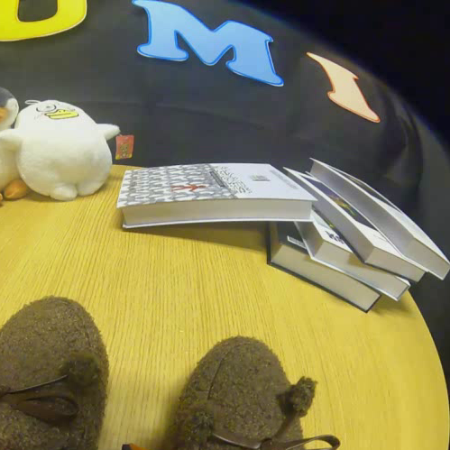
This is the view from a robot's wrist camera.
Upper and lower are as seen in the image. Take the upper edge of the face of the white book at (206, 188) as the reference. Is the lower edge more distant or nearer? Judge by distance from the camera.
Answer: Nearer
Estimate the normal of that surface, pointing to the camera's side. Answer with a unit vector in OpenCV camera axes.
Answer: [0.00, -0.88, -0.48]
